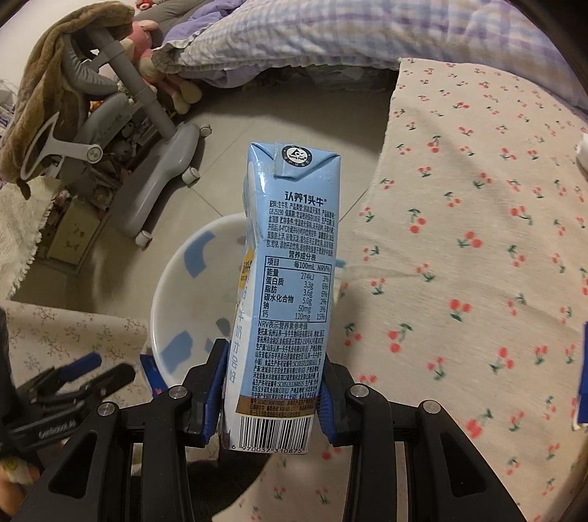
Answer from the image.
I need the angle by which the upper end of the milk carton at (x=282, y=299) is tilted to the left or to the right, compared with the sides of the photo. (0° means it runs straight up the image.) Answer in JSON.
{"direction": "right", "degrees": 3}
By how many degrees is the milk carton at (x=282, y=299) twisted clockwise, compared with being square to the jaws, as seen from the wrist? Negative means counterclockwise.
3
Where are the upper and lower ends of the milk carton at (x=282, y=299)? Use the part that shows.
(x=289, y=143) and (x=271, y=453)
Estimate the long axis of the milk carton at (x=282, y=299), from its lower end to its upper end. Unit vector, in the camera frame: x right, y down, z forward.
x=0.05, y=-1.00, z=0.08
